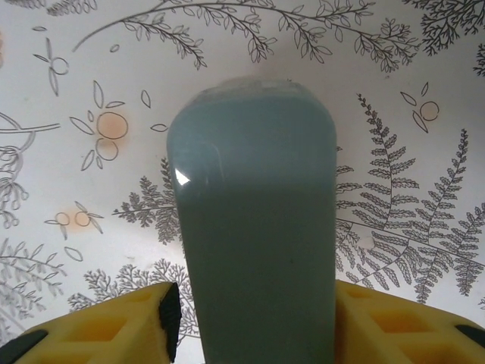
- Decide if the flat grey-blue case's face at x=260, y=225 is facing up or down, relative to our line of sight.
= Down
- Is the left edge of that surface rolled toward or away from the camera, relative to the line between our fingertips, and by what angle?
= Away by 1°
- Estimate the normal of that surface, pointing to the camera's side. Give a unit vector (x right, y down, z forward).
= [-0.02, 0.27, -0.96]
